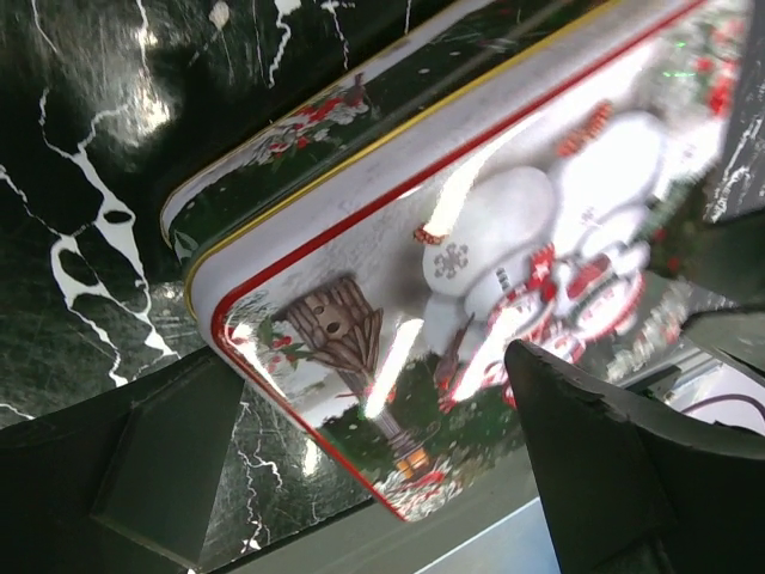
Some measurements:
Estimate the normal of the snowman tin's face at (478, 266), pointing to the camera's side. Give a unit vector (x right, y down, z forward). x=0.44, y=0.52, z=-0.73
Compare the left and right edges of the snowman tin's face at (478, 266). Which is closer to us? The left edge.
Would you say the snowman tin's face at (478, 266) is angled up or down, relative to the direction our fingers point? Up.
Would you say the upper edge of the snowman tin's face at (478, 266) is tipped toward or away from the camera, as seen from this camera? Toward.
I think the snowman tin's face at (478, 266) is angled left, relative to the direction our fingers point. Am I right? No.
